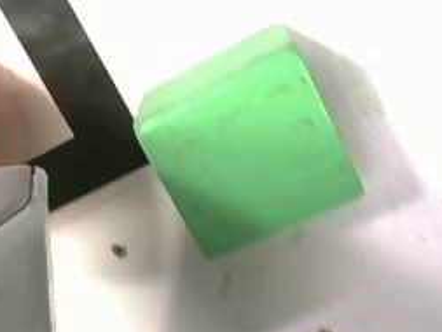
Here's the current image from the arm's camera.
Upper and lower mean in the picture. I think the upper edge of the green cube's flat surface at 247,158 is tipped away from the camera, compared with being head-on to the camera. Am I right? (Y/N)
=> N
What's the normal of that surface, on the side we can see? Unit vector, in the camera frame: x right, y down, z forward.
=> (0.01, 0.33, -0.94)
